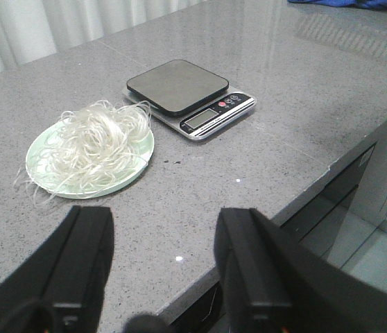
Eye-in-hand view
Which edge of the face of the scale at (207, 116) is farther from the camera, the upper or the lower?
upper

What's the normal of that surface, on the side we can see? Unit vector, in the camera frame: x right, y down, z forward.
(0.07, -0.67, -0.74)

